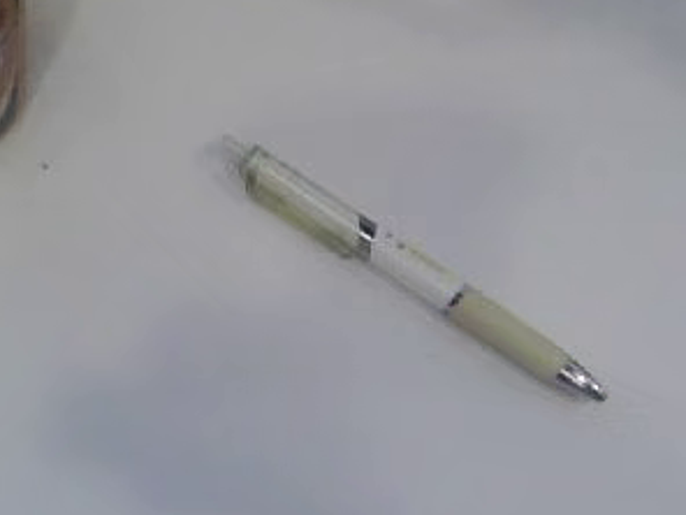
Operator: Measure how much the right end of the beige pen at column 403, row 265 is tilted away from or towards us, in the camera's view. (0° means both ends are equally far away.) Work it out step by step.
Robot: Ends: right column 607, row 396; left column 218, row 147
Axis, left to right (right, down, forward): [0.82, 0.57, -0.07]
Result: 1 degree towards
